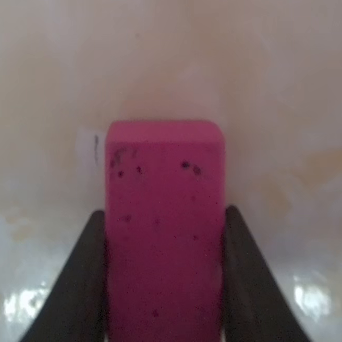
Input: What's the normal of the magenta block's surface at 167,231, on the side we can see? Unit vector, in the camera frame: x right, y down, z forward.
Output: (0.02, 0.39, -0.92)
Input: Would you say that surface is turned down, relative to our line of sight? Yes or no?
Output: Yes
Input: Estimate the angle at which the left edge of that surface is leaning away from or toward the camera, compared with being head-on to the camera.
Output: 1° toward the camera
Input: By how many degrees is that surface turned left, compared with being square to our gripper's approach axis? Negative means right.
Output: 1
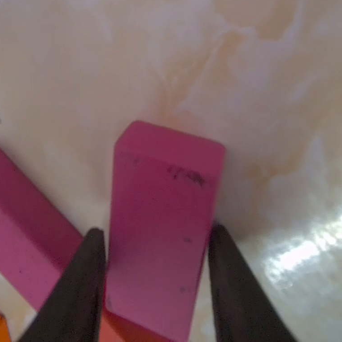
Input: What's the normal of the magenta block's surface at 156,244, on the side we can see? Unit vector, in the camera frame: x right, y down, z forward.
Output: (-0.26, 0.55, -0.80)
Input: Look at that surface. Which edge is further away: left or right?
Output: The left edge
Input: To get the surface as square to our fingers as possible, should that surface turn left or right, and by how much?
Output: Turn it 18° right
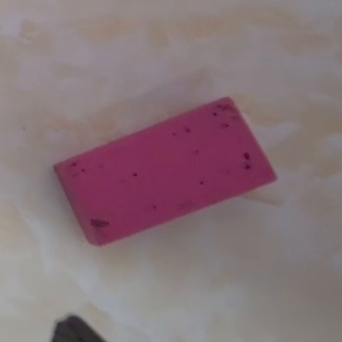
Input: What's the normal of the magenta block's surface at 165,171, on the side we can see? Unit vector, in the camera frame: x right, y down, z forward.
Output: (0.34, -0.08, -0.94)
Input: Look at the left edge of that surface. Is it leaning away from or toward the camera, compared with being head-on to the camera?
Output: Toward the camera
